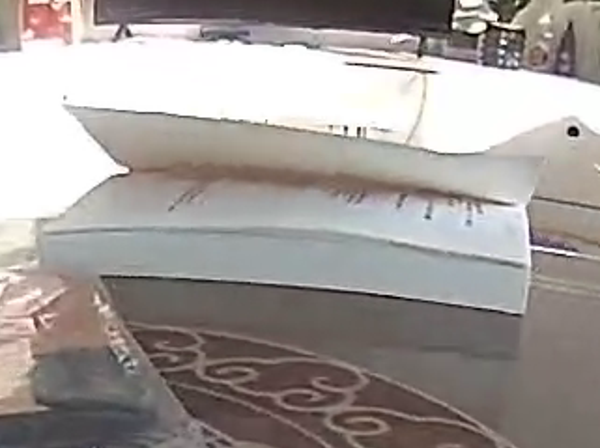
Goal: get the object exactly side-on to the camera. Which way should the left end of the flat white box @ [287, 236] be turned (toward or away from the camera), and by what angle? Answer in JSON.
{"turn": "toward", "degrees": 7}
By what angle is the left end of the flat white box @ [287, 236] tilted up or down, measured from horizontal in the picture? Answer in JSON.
{"direction": "up", "degrees": 5}
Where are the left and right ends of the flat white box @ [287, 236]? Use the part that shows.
[39, 225] and [533, 268]
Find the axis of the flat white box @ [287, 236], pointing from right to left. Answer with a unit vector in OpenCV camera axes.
x=-0.99, y=-0.10, z=0.11
